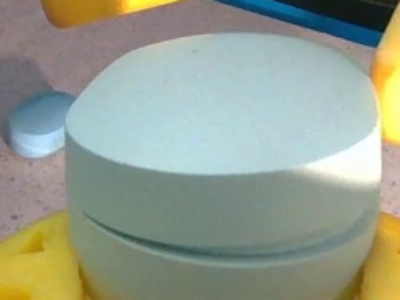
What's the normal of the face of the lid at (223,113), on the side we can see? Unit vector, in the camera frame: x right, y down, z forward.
x=-0.02, y=-0.86, z=-0.51

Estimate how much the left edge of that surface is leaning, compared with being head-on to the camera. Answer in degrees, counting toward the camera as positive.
-1

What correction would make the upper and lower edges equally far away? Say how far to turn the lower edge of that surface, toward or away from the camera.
turn it away from the camera by 62 degrees

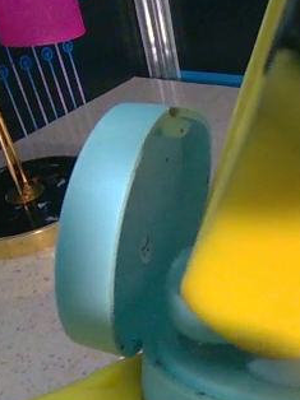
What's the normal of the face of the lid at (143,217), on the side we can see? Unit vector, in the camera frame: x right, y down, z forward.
x=0.95, y=0.14, z=-0.29

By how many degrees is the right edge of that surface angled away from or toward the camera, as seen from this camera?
away by 73 degrees

